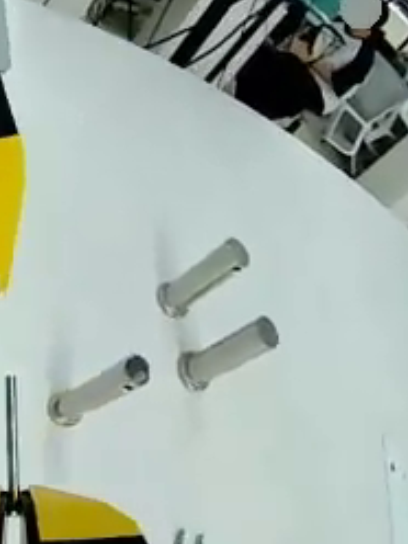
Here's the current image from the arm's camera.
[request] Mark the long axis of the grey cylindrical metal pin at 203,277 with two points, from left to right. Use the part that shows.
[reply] 160,307 and 244,246
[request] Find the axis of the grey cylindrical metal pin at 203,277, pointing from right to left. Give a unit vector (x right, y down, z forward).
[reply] x=-0.68, y=0.49, z=0.54
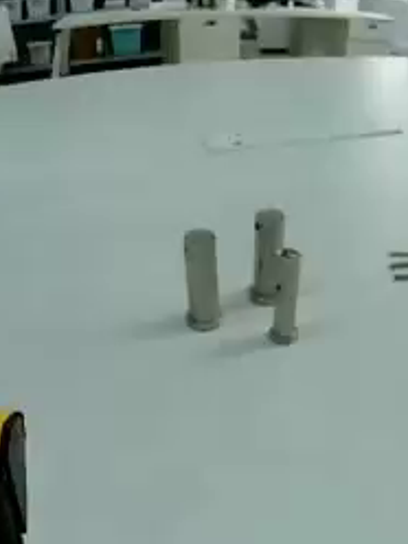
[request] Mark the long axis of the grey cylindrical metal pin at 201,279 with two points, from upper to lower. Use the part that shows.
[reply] 199,229 and 205,330
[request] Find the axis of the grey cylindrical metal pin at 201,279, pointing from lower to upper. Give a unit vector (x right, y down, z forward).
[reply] x=-0.04, y=-0.83, z=-0.56
